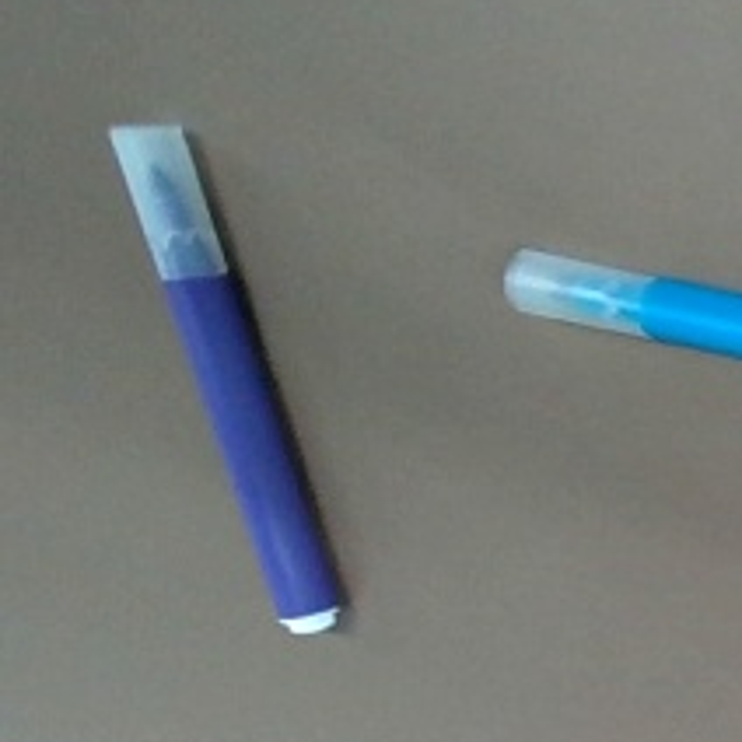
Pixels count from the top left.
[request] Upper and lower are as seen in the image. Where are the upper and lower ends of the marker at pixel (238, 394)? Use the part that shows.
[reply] (143, 126) and (319, 630)
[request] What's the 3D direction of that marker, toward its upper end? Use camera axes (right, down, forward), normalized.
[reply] x=-0.21, y=-0.97, z=-0.08
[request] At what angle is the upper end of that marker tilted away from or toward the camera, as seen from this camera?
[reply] 5° toward the camera
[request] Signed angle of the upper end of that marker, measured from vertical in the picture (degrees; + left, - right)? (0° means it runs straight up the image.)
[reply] 19
